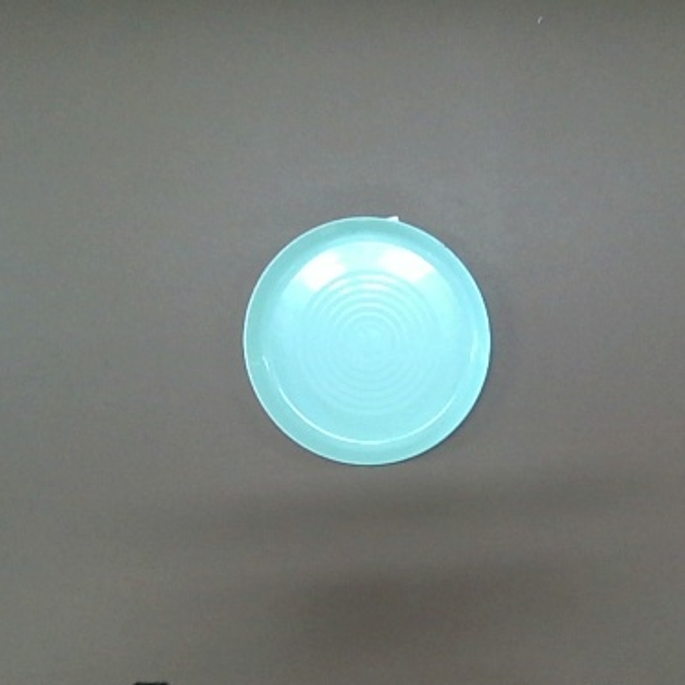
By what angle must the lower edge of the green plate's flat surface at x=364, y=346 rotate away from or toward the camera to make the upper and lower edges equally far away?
0°
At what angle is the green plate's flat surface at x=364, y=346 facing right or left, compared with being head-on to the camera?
left by 5°
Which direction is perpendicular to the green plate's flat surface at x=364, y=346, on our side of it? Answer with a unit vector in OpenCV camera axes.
x=-0.12, y=0.00, z=-0.99
